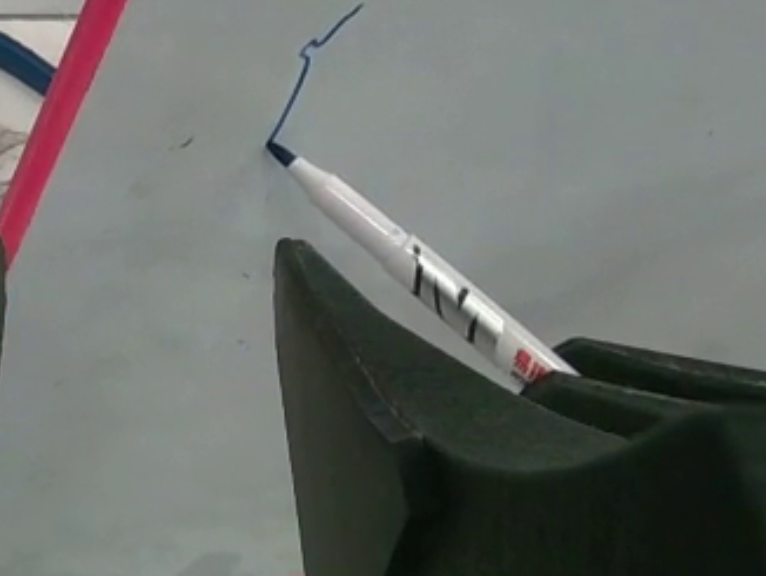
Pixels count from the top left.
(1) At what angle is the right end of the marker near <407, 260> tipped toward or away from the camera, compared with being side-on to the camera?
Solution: 2 degrees away
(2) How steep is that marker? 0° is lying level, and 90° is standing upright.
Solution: 11 degrees
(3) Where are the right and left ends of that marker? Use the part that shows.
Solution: <559, 389> and <268, 142>
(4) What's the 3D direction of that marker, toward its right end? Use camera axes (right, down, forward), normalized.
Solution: x=0.76, y=0.65, z=0.04
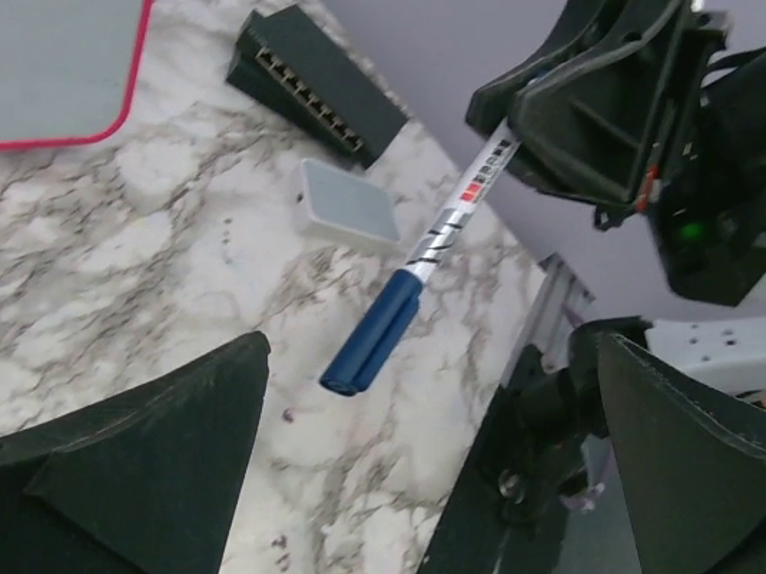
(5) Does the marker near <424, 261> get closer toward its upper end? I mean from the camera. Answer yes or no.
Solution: no
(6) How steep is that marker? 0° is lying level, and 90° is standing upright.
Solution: 29 degrees
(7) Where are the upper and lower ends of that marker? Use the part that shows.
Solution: <511, 127> and <337, 395>
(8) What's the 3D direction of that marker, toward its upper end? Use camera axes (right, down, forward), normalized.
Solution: x=0.52, y=-0.78, z=0.34
